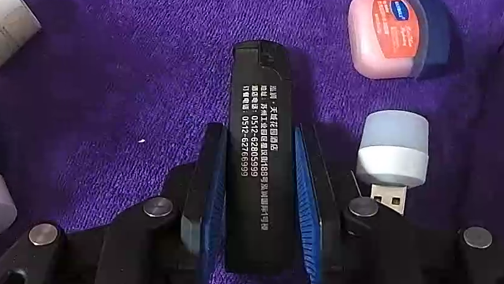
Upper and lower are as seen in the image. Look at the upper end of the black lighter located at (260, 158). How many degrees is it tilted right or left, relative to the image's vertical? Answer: 1 degree left
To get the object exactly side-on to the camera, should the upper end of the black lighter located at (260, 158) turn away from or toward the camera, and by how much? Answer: turn it 13 degrees toward the camera
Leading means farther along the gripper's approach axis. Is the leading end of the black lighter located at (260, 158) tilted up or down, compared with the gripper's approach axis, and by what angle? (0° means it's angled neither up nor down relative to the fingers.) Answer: 45 degrees up
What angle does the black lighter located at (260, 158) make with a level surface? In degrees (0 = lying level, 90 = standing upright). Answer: 1 degree
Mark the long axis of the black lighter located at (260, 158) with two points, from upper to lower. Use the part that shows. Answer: (259, 40) and (262, 275)
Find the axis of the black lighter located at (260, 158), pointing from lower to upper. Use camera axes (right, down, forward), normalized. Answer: (0.00, -0.97, 0.25)
